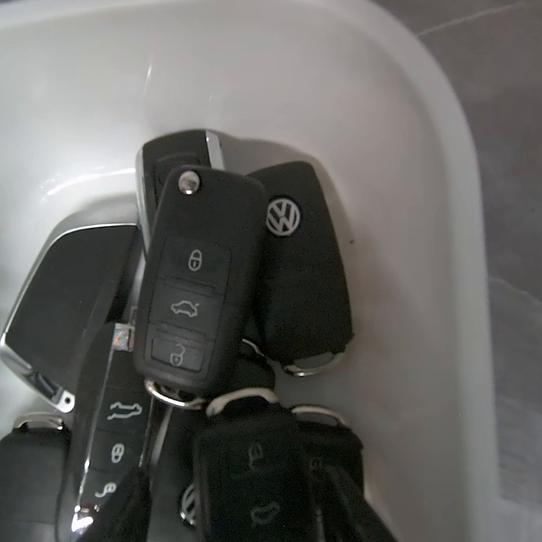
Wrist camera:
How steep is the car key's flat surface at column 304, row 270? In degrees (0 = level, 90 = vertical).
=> 7 degrees
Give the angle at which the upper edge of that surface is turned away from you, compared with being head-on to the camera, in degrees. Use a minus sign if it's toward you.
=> 3
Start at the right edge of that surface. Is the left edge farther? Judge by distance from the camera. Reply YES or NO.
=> NO
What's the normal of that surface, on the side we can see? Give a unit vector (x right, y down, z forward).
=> x=0.12, y=-0.05, z=-0.99
